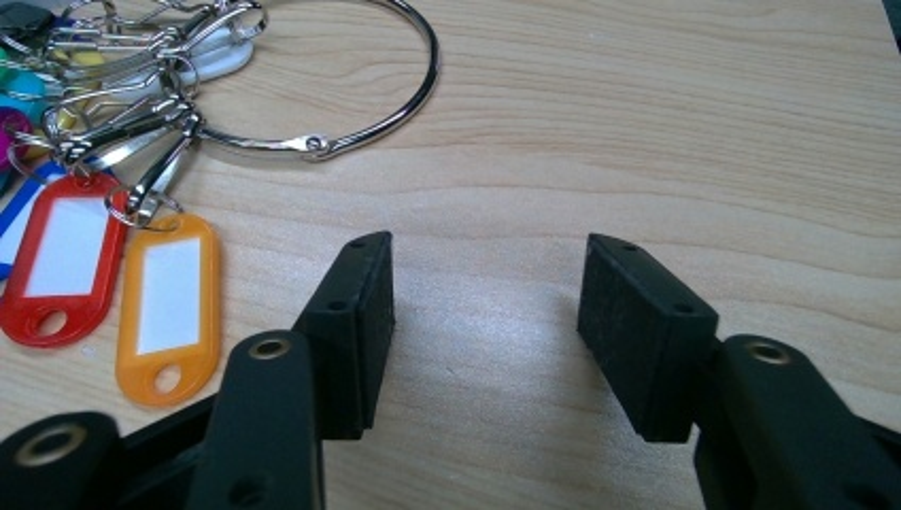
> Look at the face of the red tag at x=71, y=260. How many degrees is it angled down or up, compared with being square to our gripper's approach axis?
45 deg up.
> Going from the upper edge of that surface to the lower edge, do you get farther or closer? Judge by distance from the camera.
Closer.
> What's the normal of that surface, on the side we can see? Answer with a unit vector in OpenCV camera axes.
x=0.07, y=-0.45, z=-0.89
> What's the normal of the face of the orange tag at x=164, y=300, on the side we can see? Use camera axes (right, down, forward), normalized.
x=0.02, y=-0.47, z=-0.88
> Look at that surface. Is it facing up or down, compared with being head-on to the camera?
Up.
